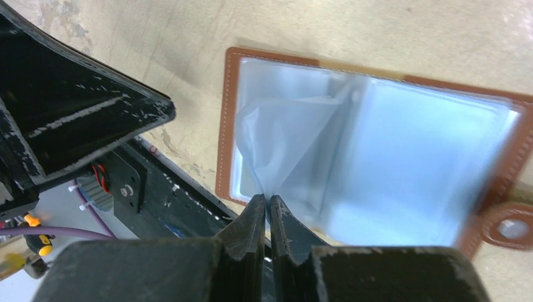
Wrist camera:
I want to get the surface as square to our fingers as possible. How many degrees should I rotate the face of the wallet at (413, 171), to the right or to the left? Turn it 29° right.
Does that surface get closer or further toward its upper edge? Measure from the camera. Closer.
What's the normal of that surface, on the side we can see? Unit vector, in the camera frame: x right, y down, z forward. (-0.44, 0.27, -0.85)
